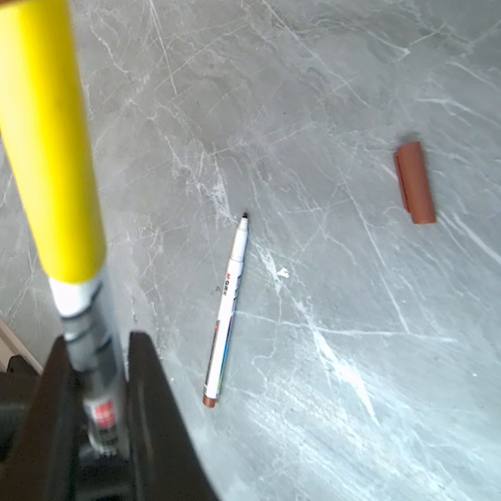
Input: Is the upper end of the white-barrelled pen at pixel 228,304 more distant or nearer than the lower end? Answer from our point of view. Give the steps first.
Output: Ends: upper 245,213; lower 208,406
Axis, lower to upper (right, down, forward): (0.23, -0.96, -0.17)
Result: nearer
